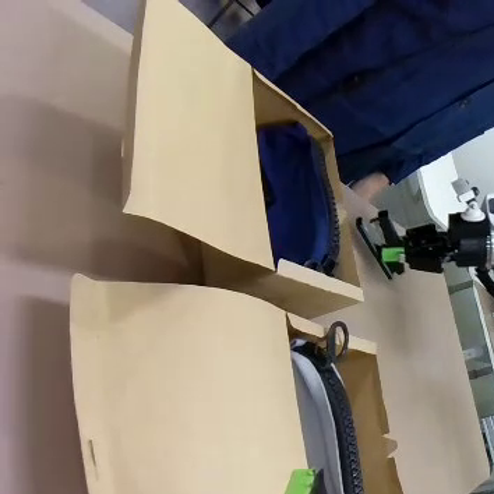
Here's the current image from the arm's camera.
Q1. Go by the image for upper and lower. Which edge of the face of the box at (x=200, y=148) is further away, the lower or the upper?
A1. upper

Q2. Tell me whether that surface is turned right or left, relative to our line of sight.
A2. right

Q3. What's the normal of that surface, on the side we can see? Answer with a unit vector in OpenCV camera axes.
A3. (0.88, -0.26, -0.40)

